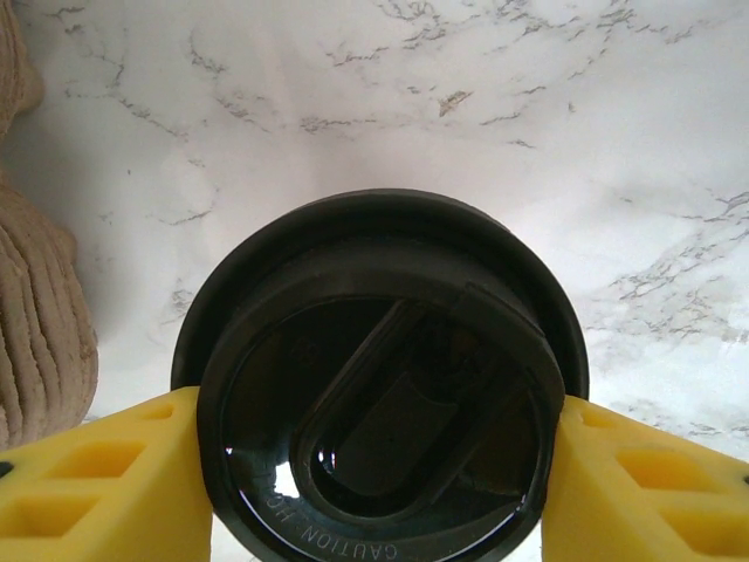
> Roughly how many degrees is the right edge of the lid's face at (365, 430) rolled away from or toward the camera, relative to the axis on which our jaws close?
1 degree toward
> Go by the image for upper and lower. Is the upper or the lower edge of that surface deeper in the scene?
lower
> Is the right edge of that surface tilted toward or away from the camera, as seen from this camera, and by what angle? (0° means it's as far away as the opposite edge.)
3 degrees toward
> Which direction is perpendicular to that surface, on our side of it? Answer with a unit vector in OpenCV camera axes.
x=-0.04, y=0.16, z=-0.99
